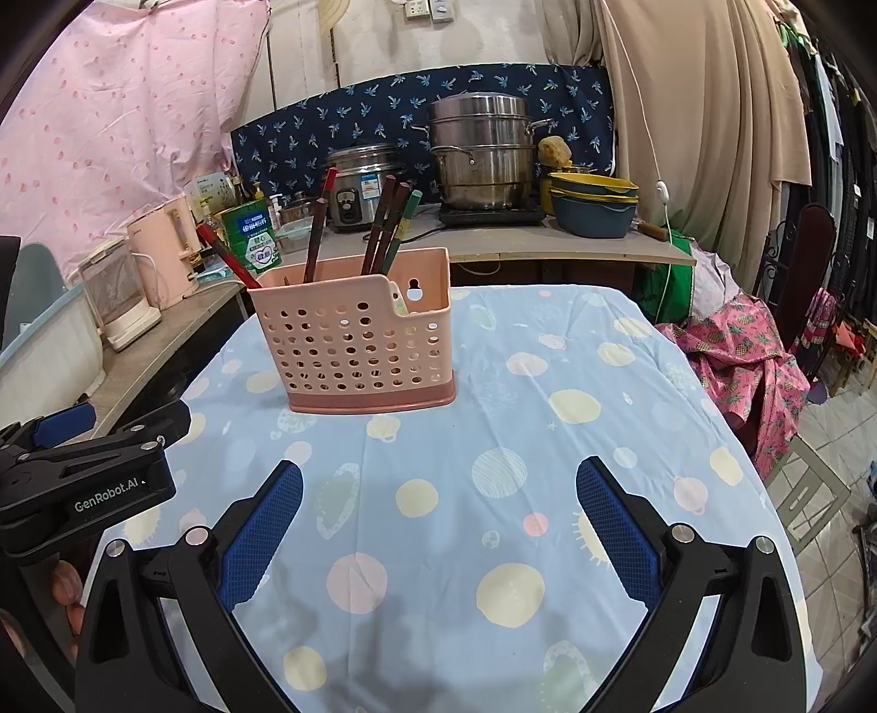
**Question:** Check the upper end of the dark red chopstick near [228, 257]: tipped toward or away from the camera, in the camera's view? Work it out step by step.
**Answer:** Ends: upper [199, 224]; lower [258, 290]
Axis, lower to upper (right, down, forward): (-0.36, -0.57, -0.74)
Result: Toward

